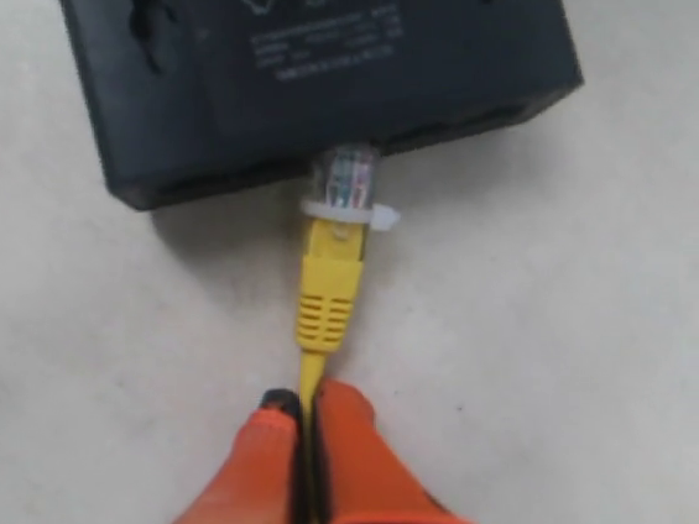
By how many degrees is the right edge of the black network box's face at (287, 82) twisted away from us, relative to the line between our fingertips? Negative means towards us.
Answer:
4
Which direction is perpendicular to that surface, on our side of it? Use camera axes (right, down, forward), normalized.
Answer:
x=0.17, y=0.01, z=-0.99
